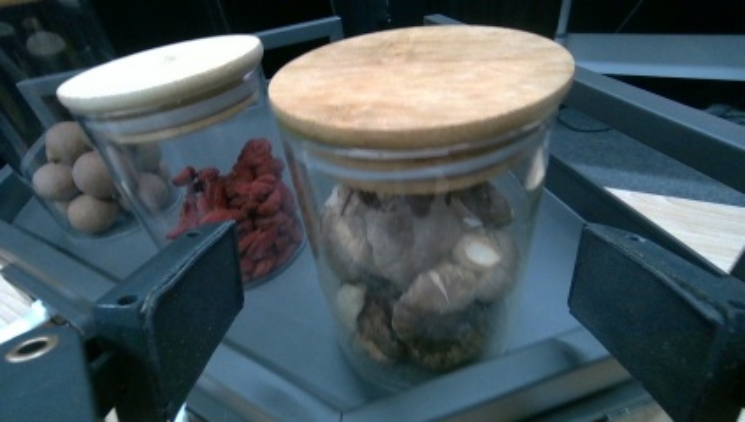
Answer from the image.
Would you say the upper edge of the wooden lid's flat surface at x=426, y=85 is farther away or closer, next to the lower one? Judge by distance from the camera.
Farther away.
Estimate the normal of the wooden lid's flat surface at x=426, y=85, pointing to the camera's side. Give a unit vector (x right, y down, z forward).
(-0.11, -0.77, -0.62)
